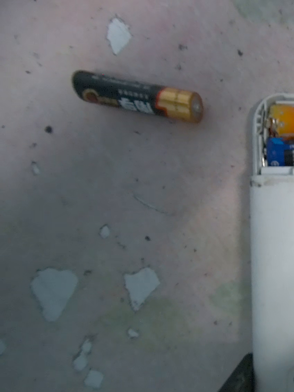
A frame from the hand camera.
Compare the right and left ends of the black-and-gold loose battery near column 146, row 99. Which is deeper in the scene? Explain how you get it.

Ends: right column 203, row 110; left column 72, row 84
Axis, left to right (right, down, forward): [0.79, 0.15, -0.59]
Result: left

